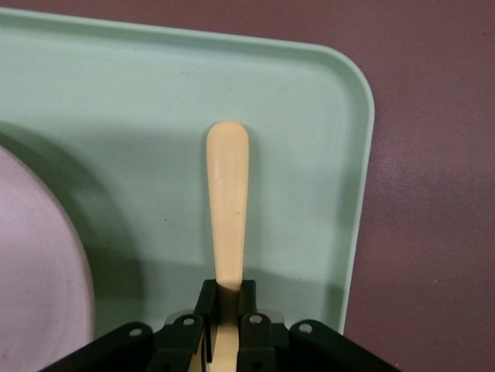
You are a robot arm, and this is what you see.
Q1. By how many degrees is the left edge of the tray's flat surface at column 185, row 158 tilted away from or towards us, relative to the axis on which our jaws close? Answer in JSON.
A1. {"direction": "away", "degrees": 1}

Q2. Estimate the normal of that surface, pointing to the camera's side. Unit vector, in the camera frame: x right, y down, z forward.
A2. (-0.01, 0.08, -1.00)

